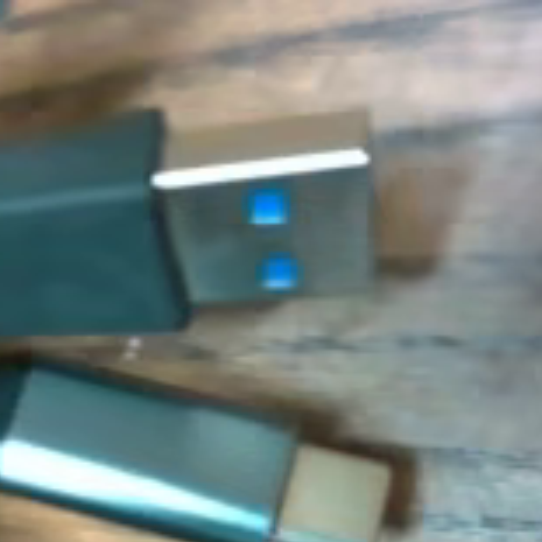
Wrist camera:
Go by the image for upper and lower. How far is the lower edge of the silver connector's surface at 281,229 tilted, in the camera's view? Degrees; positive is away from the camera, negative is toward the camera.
43
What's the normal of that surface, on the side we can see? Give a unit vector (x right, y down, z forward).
[0.09, 0.70, -0.71]
